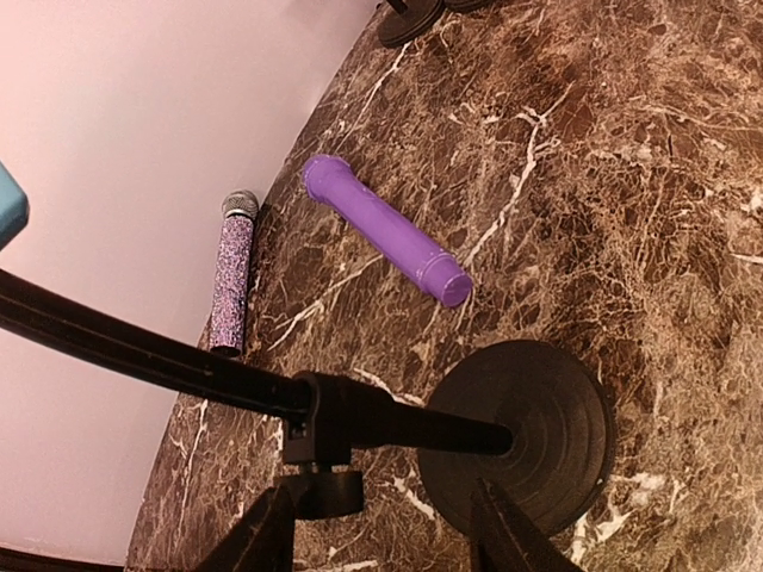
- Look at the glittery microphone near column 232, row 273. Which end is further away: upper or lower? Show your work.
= Ends: lower column 224, row 356; upper column 244, row 190
Axis, upper to lower (right, down, forward): x=0.11, y=0.83, z=-0.54
Result: the upper end
